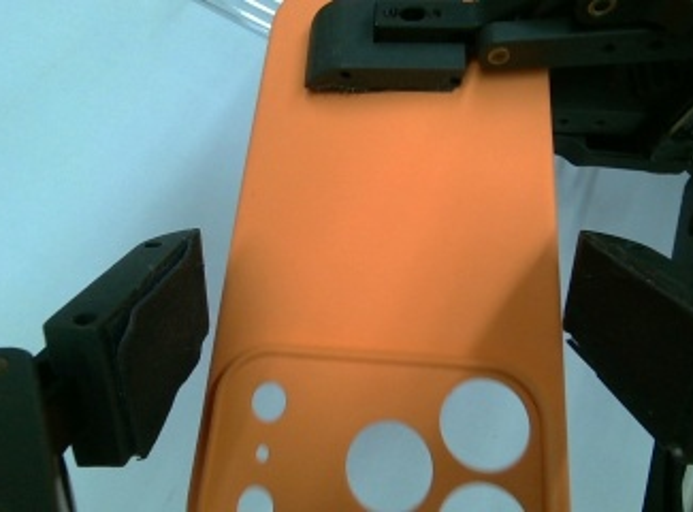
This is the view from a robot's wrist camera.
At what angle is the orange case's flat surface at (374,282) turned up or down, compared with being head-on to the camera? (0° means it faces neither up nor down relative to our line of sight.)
13 deg up.
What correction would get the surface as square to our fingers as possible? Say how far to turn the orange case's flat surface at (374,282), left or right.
Turn it 2 deg right.
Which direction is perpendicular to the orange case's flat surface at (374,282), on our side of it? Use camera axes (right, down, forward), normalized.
(-0.05, -0.28, -0.96)
